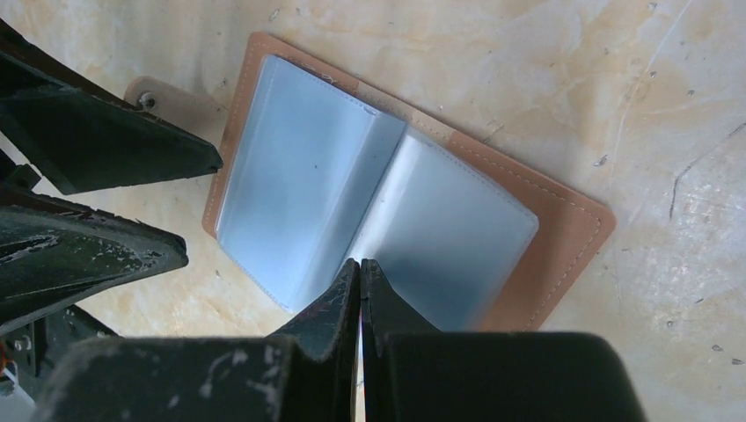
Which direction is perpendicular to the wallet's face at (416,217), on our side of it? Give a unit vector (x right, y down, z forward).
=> x=-0.47, y=0.13, z=-0.87
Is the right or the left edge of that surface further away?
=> Left.
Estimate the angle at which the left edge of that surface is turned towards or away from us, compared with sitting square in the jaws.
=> 28 degrees away.
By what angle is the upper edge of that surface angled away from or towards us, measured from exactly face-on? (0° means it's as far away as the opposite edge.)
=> 9 degrees towards.
